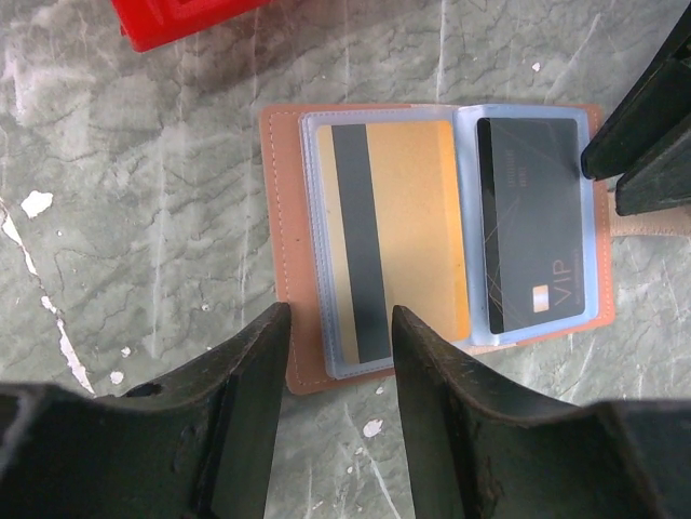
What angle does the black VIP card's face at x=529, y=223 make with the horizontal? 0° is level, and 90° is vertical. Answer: 2 degrees
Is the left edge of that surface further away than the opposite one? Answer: nope
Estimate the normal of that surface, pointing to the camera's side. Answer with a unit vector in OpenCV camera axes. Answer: x=0.36, y=0.04, z=-0.93
